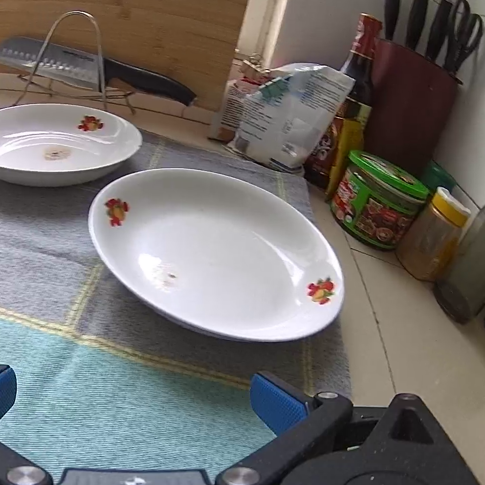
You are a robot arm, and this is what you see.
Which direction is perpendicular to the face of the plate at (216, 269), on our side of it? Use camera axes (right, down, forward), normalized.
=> [0.28, -0.78, -0.56]
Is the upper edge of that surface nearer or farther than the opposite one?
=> farther
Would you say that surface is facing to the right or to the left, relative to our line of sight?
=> right
